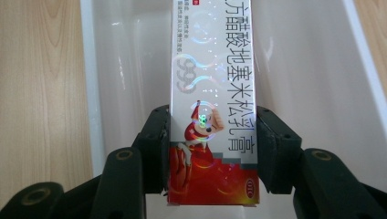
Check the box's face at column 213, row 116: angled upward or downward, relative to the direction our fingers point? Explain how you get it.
Normal (right, down, forward): x=-0.01, y=-0.20, z=-0.98
Fingers: x=-0.01, y=-0.31, z=0.95
Result: up
